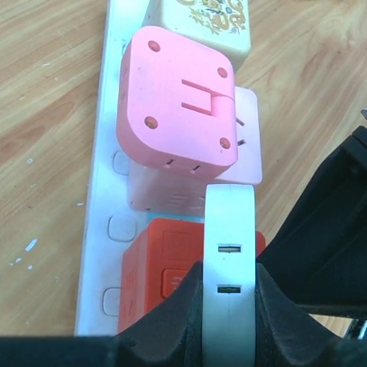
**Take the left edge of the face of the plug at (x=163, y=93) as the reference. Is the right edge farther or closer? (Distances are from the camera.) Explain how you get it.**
Normal (right, down, forward): [0.40, -0.34, -0.85]
Result: Farther

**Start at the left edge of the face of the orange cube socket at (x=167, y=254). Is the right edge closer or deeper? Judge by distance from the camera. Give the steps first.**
Normal (right, down, forward): [0.36, -0.35, -0.87]
Result: Deeper

